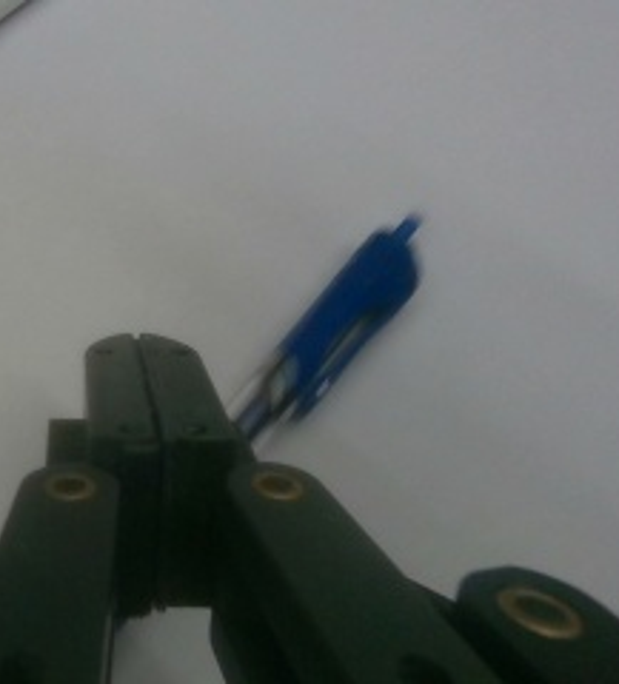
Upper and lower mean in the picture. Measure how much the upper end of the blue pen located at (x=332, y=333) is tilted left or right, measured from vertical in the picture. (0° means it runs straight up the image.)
right by 39 deg
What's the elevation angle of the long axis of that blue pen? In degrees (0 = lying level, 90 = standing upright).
1 deg
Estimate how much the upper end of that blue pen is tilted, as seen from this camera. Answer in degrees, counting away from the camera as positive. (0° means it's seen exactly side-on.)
32
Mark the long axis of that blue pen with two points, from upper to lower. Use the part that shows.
(x=424, y=219) and (x=248, y=437)
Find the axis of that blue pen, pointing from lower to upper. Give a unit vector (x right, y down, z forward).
x=0.53, y=-0.70, z=0.48
